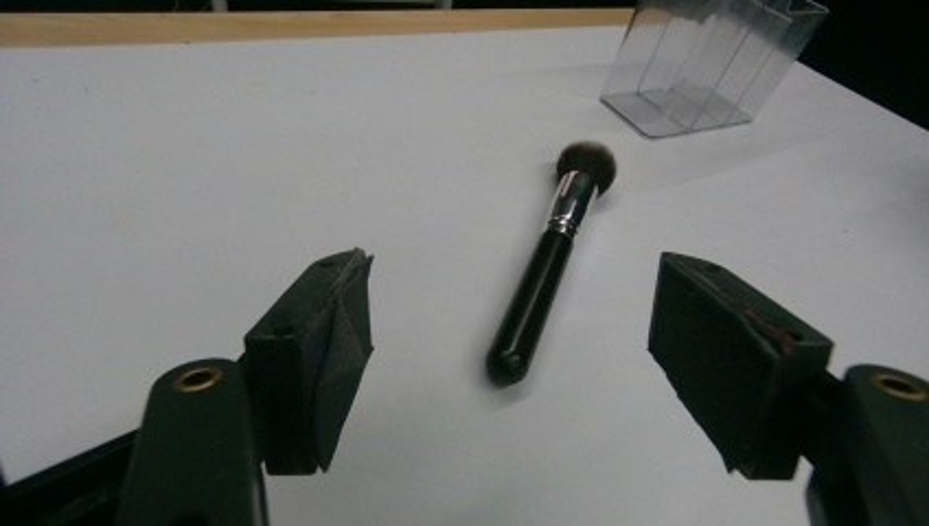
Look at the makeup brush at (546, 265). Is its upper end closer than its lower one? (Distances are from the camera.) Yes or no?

no

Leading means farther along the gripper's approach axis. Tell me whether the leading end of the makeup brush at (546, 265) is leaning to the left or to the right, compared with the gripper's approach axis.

right

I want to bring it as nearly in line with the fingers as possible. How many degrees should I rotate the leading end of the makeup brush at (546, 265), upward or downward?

turn it 27° down

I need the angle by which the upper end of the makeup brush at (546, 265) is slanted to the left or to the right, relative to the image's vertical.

21° right

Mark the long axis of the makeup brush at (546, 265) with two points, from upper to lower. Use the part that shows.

(594, 141) and (499, 385)

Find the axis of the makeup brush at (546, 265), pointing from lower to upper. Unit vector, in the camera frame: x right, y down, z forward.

[0.37, -0.65, 0.66]

